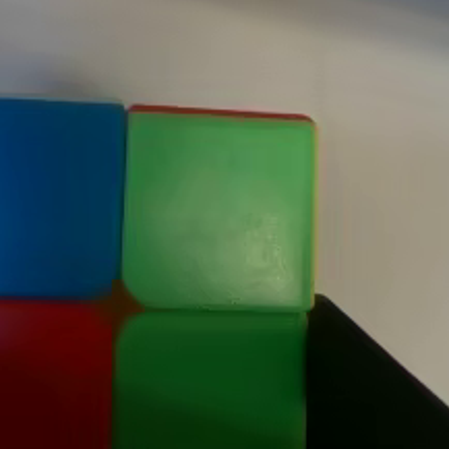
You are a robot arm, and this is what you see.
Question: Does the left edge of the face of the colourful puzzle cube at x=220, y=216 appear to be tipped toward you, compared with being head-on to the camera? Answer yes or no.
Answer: Yes.

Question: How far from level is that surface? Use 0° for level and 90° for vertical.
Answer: 21 deg.

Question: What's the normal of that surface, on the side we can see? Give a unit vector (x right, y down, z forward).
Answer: [0.22, 0.01, -0.97]

